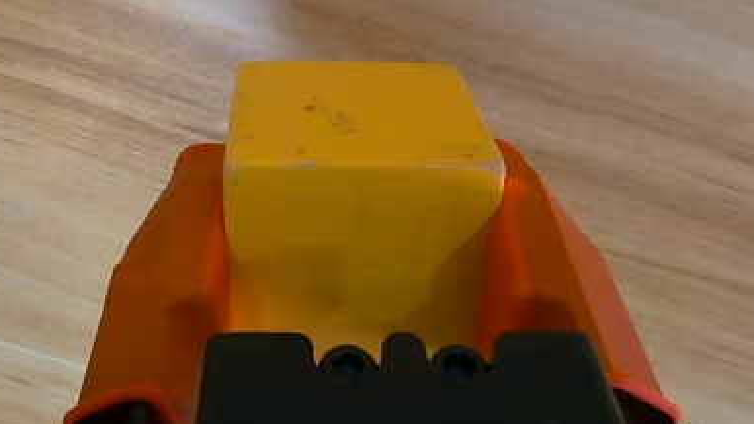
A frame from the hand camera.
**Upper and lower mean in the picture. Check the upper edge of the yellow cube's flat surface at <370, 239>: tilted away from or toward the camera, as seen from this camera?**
Toward.

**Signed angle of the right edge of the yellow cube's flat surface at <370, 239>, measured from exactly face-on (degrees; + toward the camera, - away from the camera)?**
-6

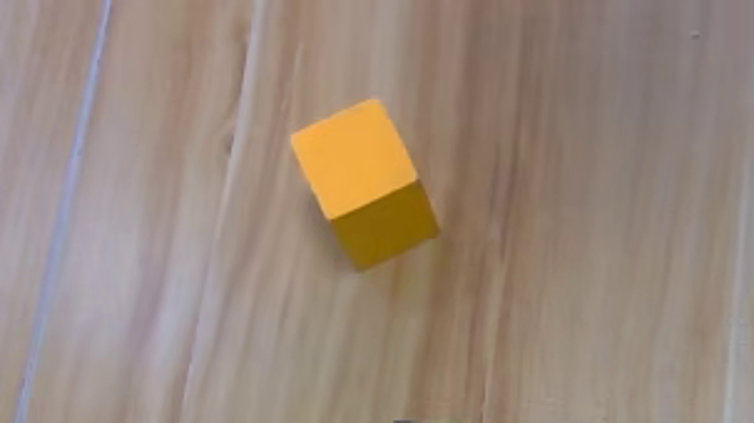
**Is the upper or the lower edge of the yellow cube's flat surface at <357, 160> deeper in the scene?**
Upper.

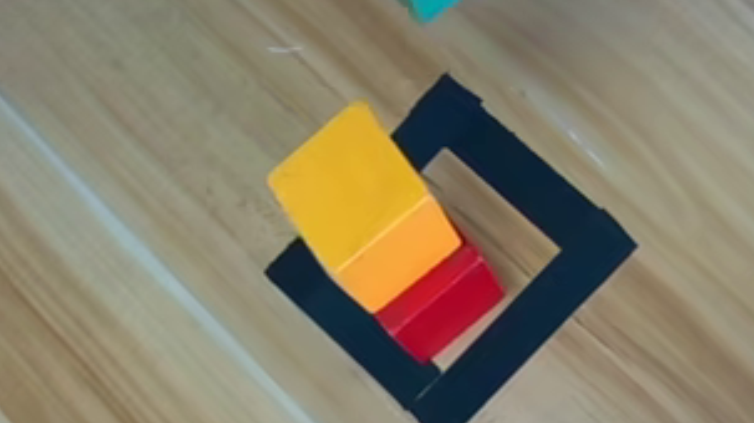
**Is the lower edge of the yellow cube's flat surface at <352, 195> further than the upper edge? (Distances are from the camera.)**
No.

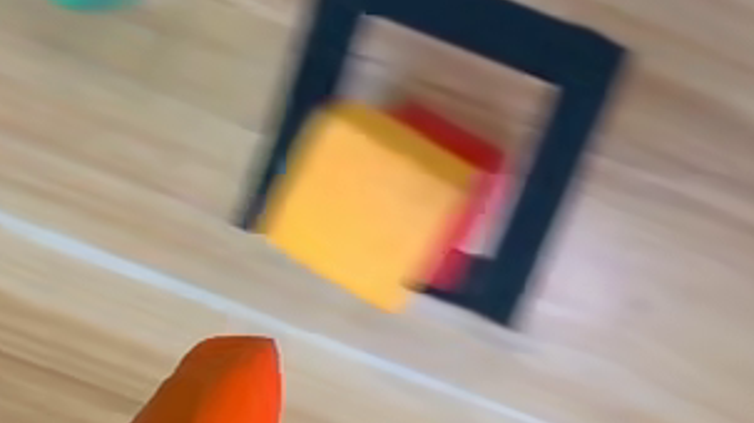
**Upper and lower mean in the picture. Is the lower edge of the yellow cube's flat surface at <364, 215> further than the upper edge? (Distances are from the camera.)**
Yes.

